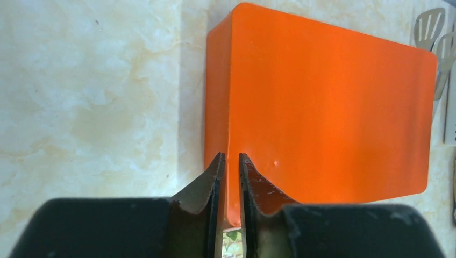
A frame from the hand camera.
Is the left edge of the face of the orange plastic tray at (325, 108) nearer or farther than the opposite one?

Nearer

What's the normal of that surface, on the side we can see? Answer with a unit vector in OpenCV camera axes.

[0.40, 0.06, -0.91]

